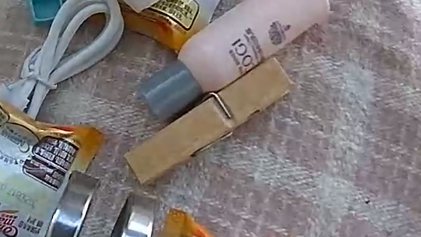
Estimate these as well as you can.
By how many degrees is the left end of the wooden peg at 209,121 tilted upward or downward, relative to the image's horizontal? 34° downward
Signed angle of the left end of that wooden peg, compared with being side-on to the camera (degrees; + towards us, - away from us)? 6
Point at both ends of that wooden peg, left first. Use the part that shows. 132,172 and 284,69
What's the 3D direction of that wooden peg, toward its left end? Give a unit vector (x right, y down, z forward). (-0.83, 0.55, -0.11)
